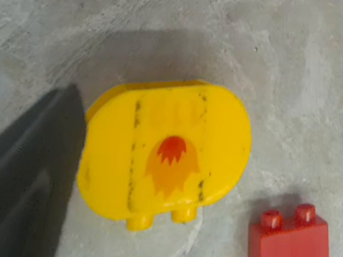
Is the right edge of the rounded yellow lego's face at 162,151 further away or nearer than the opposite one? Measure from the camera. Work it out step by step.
Normal (right, down, forward): [0.17, 0.14, -0.98]
Result: further away
